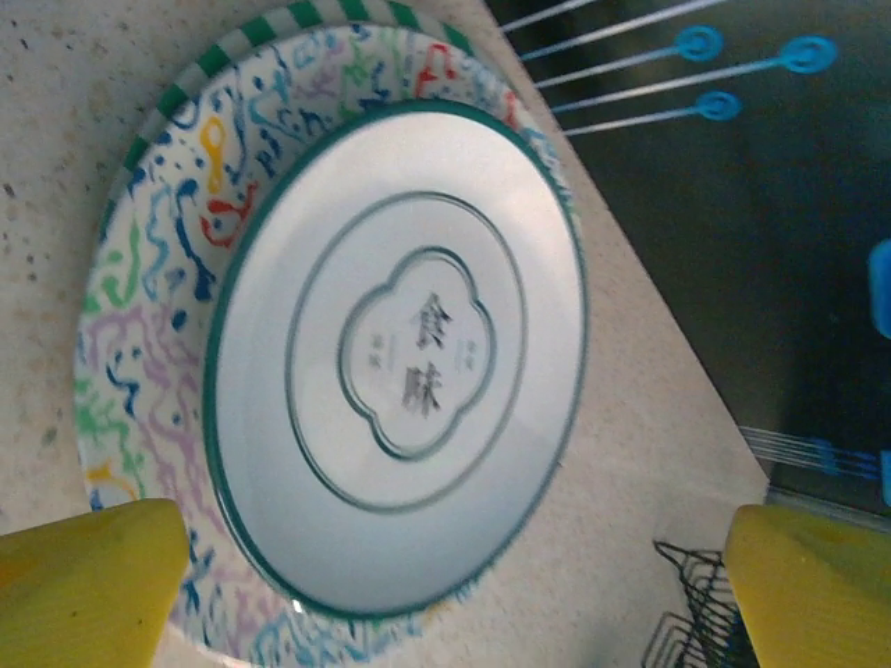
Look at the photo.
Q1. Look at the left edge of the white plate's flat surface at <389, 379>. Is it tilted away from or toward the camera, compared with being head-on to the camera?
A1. toward

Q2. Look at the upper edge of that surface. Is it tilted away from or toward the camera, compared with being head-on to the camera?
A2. toward

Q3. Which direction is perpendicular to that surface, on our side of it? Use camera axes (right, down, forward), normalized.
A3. (0.71, 0.16, -0.68)

